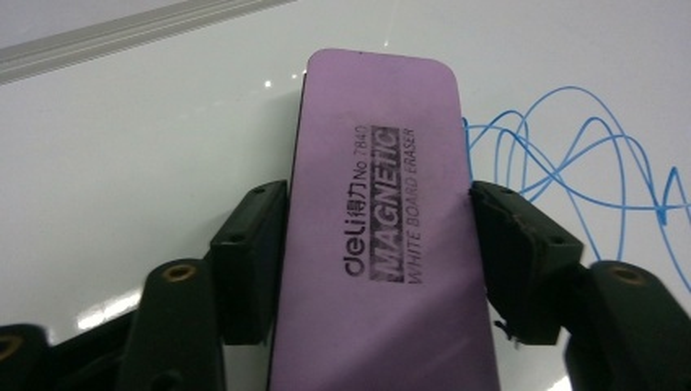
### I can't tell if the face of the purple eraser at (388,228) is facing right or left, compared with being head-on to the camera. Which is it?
right

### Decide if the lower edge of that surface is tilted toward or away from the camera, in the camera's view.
toward

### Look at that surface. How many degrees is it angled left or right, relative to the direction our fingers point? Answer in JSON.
{"direction": "right", "degrees": 8}

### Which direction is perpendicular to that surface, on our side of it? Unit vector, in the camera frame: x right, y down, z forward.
[0.09, -0.44, -0.89]

